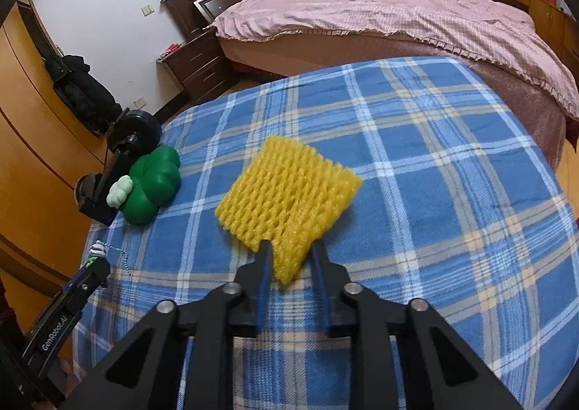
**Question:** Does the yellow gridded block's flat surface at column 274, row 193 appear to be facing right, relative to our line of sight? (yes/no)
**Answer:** No

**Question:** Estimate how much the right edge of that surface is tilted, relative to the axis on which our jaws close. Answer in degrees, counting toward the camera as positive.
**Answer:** 22

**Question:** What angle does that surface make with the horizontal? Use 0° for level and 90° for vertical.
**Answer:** 8 degrees

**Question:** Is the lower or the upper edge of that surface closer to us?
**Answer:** Lower

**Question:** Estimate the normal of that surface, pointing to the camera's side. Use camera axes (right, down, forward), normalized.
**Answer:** x=-0.37, y=-0.38, z=-0.85

